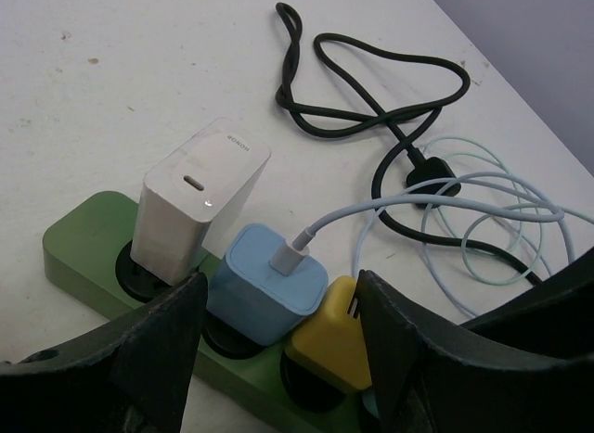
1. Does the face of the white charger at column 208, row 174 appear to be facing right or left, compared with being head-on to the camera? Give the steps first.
Normal (right, down, forward): x=0.39, y=-0.47, z=-0.79
Result: right
